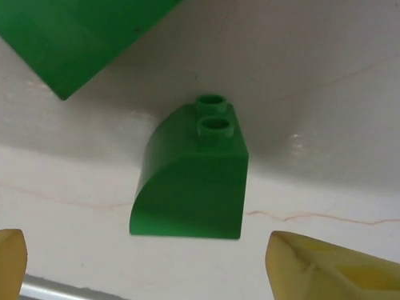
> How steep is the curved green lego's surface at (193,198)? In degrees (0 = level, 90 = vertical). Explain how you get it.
Normal (right, down, forward): x=0.02, y=0.50, z=-0.86
Up: x=0.03, y=0.51, z=-0.86
Result: 1 deg.
